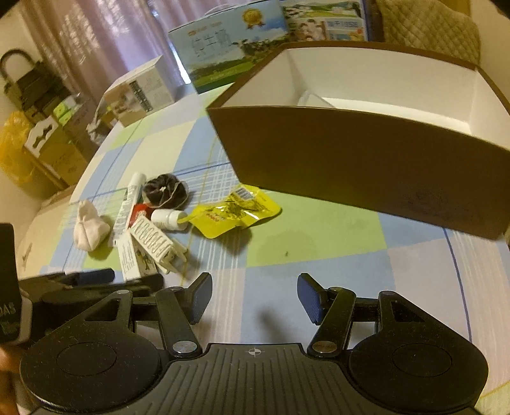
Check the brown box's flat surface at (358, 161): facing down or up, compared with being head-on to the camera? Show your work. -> Normal (right, down, forward): x=-0.42, y=0.78, z=-0.46
Result: Down
